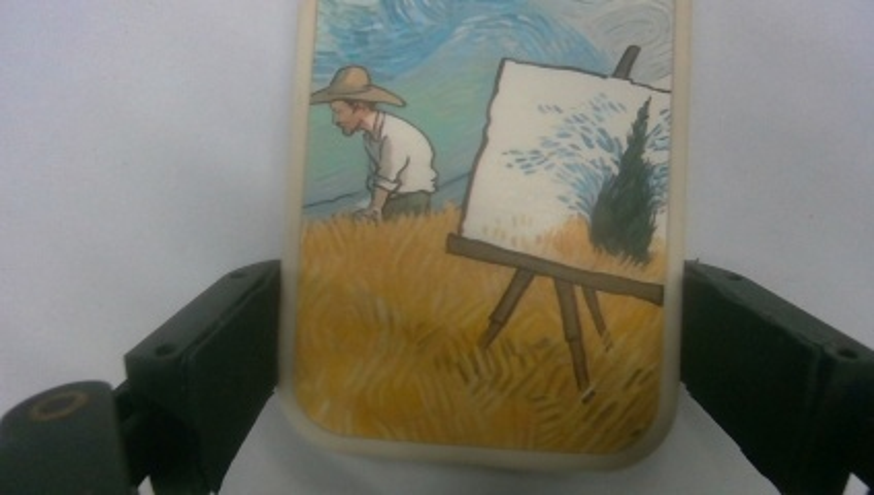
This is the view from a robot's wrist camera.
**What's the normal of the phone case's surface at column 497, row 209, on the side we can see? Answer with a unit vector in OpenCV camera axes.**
[-0.03, -0.06, -1.00]

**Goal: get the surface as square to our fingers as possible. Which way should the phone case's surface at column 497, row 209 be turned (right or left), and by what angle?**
turn it right by 2 degrees

